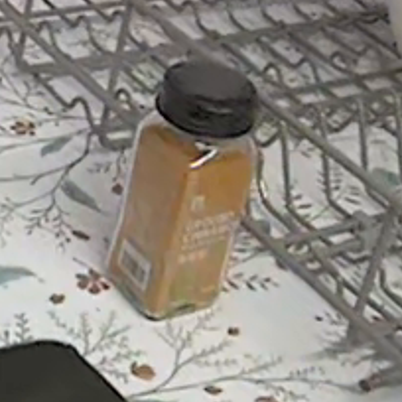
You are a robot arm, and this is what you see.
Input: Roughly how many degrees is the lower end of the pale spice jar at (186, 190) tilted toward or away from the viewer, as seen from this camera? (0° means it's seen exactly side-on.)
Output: 27 deg away from the viewer
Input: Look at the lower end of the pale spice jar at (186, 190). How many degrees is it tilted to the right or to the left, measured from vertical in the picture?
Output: 13 deg to the left
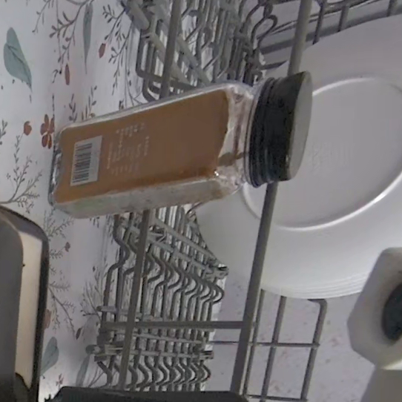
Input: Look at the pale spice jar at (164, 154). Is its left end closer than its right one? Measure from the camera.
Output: no
